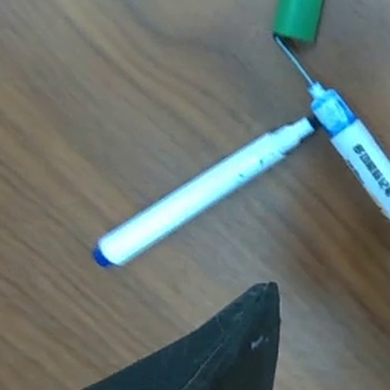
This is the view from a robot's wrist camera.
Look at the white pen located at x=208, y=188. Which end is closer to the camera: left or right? Right
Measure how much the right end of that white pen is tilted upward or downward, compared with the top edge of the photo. Up by 33 degrees
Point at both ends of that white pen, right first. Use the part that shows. x=313, y=121 and x=96, y=261
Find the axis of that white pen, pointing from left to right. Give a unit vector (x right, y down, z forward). [0.78, -0.53, -0.34]
